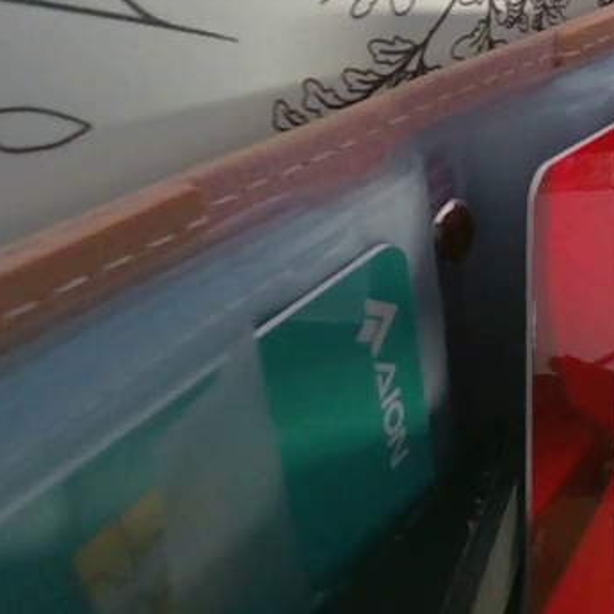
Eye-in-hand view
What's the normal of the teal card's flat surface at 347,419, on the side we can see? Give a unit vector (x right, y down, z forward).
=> x=0.59, y=0.26, z=-0.77
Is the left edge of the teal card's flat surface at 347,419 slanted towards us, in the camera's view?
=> yes
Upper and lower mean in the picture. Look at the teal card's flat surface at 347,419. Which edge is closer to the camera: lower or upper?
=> upper
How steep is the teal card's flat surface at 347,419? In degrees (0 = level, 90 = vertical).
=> 5°
